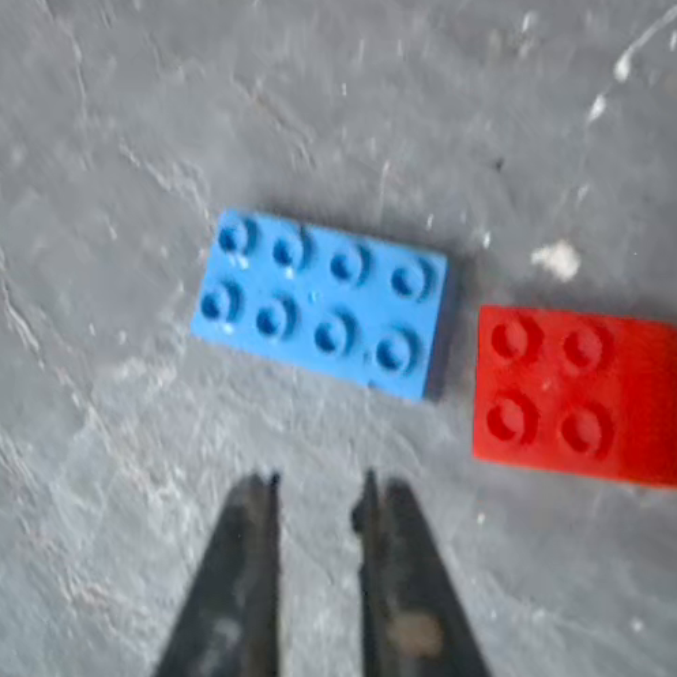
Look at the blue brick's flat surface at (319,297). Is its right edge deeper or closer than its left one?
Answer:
closer
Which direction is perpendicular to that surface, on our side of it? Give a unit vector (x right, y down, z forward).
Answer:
(-0.30, -0.11, -0.95)
